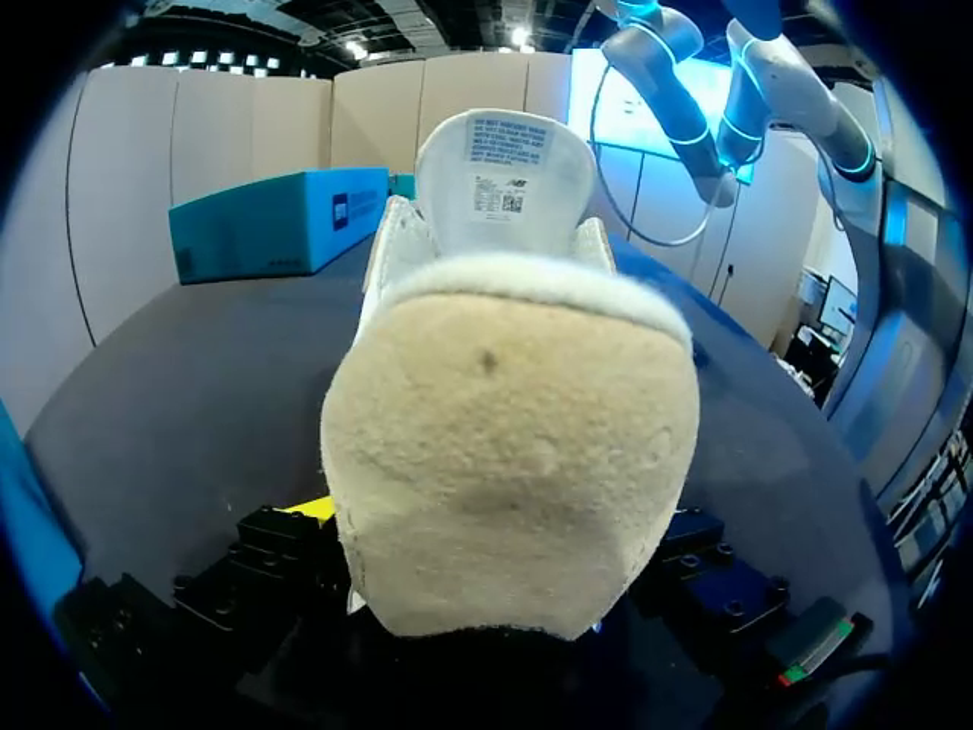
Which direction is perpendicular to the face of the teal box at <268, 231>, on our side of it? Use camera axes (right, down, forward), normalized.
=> x=0.01, y=0.58, z=-0.81
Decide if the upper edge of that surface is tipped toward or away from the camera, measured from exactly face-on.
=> Toward
